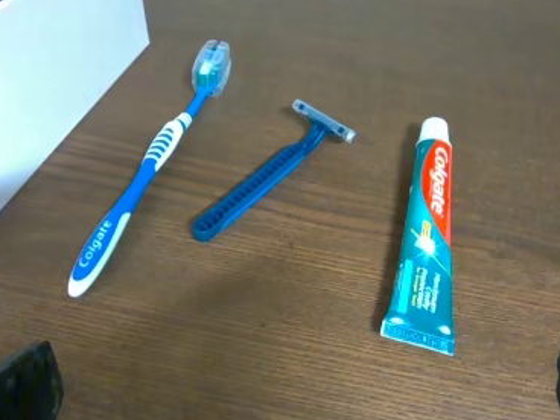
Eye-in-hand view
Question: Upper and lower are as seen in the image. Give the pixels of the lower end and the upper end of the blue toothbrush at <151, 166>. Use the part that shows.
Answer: <67, 294> and <231, 47>

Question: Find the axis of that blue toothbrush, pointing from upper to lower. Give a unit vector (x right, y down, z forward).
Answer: [-0.29, 0.74, -0.60]

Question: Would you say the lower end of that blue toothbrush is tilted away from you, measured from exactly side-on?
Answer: Nope.

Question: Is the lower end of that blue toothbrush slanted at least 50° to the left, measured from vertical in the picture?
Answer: Nope.

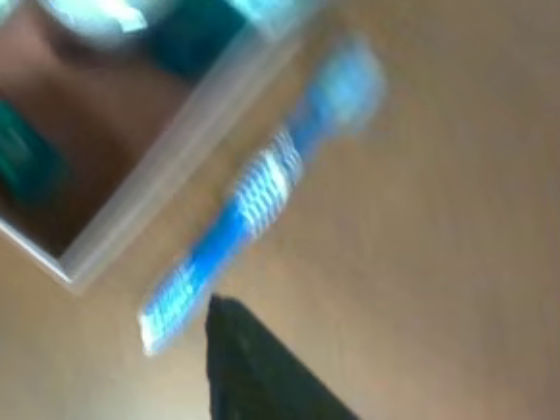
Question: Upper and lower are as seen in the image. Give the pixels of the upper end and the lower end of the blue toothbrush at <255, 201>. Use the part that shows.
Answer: <377, 50> and <137, 345>

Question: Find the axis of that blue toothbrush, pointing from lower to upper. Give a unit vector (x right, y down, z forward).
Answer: [0.61, -0.78, 0.17]

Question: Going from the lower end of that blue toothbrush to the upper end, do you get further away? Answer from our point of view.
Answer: Yep.

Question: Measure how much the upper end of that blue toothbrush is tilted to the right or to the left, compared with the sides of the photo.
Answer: 39° right.

